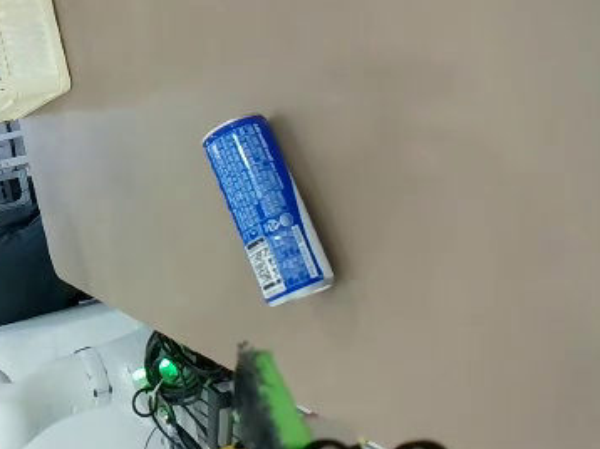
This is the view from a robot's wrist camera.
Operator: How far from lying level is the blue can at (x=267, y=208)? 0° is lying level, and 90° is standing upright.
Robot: 1°
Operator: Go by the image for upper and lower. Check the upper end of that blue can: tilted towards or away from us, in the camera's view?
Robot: away
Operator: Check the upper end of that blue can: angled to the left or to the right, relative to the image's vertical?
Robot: left
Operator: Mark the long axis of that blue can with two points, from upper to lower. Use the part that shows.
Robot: (x=230, y=121) and (x=302, y=297)
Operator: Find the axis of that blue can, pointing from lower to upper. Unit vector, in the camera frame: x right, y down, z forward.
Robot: x=-0.38, y=-0.91, z=0.14
